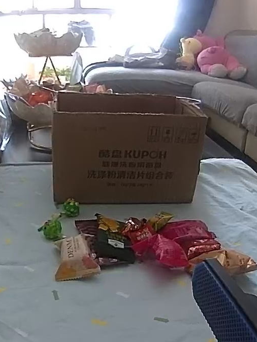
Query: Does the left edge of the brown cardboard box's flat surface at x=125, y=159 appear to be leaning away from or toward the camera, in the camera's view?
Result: toward the camera
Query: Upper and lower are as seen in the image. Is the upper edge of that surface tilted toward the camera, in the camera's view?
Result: yes
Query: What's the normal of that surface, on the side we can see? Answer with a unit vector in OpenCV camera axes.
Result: x=0.15, y=0.44, z=-0.88
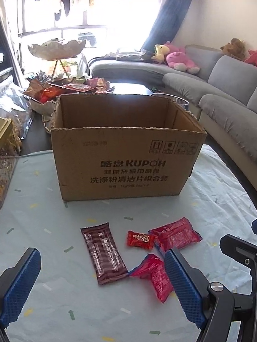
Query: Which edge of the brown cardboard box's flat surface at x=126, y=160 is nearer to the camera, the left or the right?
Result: the left edge
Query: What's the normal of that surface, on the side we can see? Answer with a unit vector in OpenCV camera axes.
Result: x=0.18, y=0.68, z=-0.71
